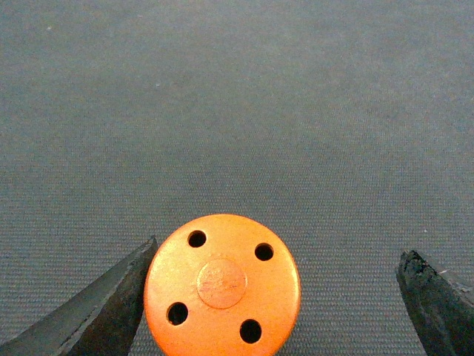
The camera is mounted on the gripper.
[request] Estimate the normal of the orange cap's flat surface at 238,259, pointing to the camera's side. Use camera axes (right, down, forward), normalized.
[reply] [-0.04, -0.56, -0.83]
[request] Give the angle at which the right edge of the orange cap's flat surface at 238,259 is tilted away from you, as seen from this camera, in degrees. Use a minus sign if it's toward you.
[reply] -2
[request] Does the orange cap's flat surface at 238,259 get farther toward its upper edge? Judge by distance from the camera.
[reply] yes
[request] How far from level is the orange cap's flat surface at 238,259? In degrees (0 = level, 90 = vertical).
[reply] 6 degrees
